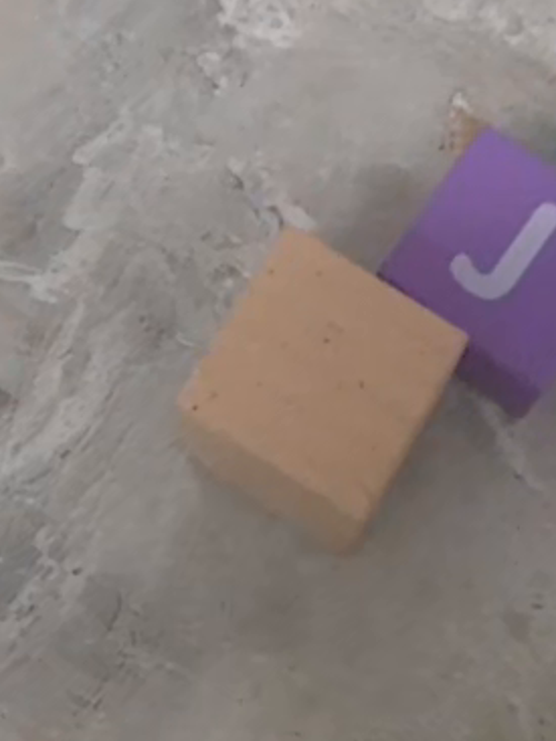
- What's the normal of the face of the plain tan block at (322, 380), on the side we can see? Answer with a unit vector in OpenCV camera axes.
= [-0.02, -0.27, -0.96]
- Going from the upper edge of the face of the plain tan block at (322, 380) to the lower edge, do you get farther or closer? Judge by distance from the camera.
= closer
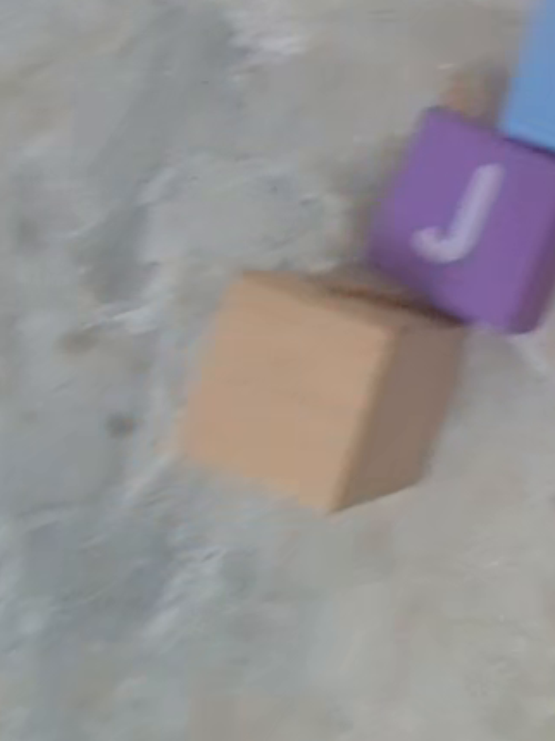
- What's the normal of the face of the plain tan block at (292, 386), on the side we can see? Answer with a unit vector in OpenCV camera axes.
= [-0.55, 0.05, -0.83]
